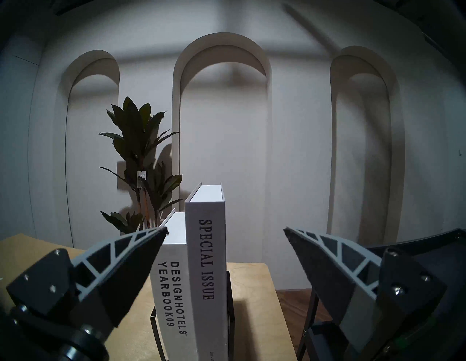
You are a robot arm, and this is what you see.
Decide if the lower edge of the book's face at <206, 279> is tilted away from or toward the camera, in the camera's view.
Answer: away from the camera
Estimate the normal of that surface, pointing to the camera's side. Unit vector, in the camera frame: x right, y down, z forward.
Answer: x=0.08, y=0.10, z=-0.99
